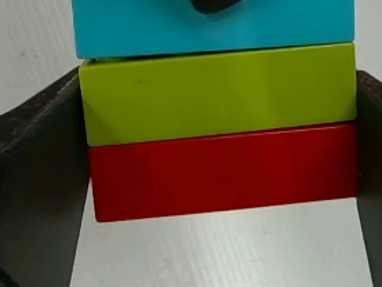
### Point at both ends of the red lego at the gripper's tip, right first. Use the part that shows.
(361, 160) and (90, 187)

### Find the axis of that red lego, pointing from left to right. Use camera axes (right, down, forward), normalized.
[1.00, -0.09, -0.01]

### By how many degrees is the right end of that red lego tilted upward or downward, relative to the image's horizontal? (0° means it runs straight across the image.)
upward by 6 degrees

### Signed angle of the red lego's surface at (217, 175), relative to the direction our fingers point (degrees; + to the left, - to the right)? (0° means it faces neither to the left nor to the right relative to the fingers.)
-7

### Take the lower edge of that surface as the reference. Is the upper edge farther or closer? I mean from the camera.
closer

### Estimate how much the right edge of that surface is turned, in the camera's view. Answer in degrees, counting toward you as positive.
-5

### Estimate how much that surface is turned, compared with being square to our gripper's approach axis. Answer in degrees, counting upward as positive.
39

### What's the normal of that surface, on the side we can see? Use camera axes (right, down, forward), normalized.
[0.02, 0.41, -0.91]

